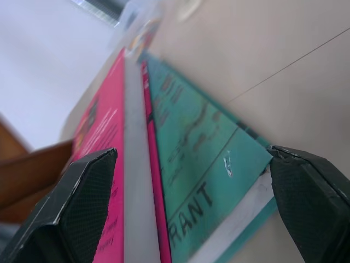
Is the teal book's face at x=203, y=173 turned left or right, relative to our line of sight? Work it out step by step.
Normal (right, down, forward): (-0.78, -0.38, -0.49)
Result: Left
